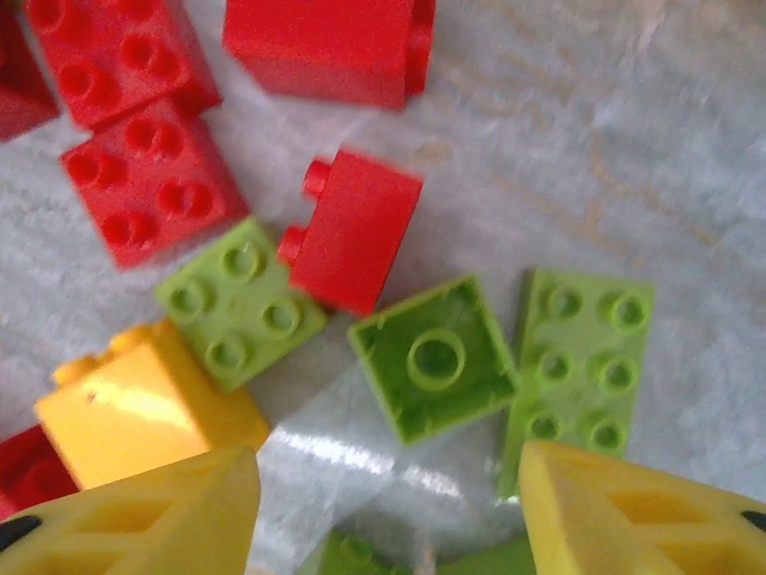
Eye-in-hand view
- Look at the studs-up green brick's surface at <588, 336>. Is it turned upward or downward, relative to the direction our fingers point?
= up
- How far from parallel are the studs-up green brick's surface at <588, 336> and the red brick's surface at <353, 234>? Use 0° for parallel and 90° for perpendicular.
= 2 degrees
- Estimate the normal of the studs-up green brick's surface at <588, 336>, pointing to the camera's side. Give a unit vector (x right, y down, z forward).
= x=-0.10, y=0.06, z=-0.99
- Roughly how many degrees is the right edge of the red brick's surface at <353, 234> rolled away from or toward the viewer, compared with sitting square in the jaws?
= 3 degrees toward
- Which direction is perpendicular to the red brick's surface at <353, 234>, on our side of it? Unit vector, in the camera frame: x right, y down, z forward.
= x=-0.06, y=0.07, z=-1.00
